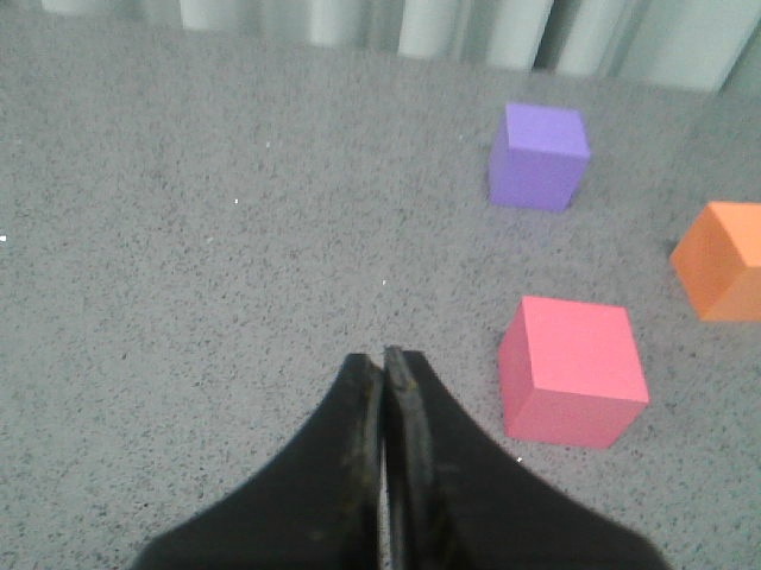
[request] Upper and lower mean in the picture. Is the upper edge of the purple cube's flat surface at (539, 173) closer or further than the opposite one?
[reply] closer
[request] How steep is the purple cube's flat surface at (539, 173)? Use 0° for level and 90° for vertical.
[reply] 89 deg
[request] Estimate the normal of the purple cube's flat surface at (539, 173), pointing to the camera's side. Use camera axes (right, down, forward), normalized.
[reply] [-0.07, 0.78, -0.62]
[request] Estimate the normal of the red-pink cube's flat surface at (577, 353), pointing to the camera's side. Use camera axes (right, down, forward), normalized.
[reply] [0.09, -0.62, -0.78]
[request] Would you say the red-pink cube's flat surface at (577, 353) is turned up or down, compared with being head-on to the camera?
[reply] up
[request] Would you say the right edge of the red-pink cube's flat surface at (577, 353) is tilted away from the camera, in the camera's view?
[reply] yes
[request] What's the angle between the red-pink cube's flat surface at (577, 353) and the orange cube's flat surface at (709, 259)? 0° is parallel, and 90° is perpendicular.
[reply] 89 deg
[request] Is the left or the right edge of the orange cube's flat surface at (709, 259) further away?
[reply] left
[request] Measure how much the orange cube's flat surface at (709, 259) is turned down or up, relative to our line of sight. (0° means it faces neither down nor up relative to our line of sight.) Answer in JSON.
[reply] {"direction": "down", "degrees": 1}
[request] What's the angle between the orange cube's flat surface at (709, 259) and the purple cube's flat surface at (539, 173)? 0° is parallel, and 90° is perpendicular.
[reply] 82 deg
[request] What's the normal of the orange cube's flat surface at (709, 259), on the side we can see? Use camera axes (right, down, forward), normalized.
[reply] [-0.99, 0.02, -0.10]
